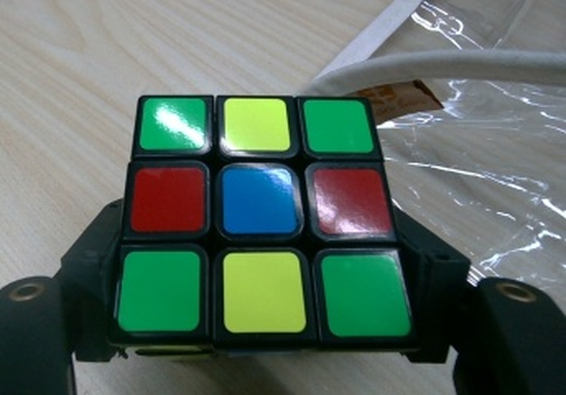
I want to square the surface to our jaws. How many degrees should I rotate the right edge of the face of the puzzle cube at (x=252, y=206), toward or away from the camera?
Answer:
turn it away from the camera by 1°
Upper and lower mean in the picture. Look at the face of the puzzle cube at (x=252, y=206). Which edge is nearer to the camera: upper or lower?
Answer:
lower
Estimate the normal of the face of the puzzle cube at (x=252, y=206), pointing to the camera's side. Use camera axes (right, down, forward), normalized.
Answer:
[0.16, -0.41, -0.90]
